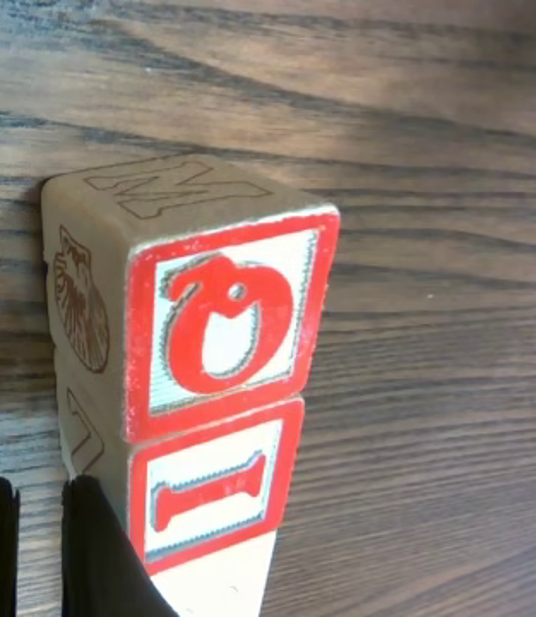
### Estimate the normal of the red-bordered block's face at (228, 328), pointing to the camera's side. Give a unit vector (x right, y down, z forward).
x=0.61, y=0.43, z=-0.67

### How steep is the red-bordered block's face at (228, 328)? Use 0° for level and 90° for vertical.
1 deg

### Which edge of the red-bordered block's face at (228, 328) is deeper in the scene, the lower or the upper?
Lower

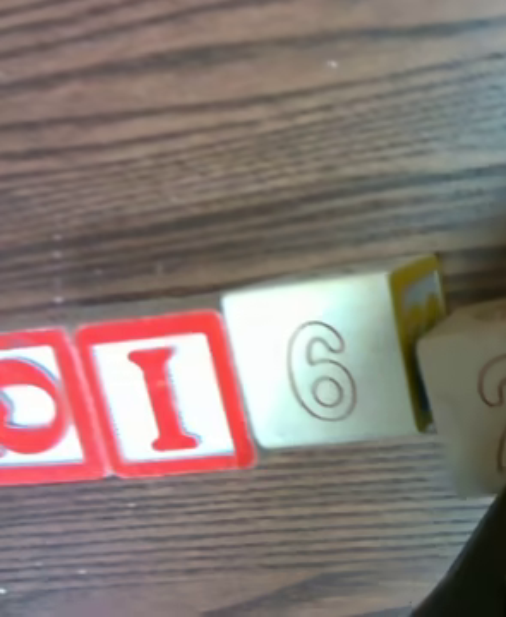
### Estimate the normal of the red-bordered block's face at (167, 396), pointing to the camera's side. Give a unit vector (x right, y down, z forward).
x=-0.55, y=0.18, z=-0.82

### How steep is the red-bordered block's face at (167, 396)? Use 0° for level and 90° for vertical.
1 deg

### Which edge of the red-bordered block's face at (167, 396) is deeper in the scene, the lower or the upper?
Lower

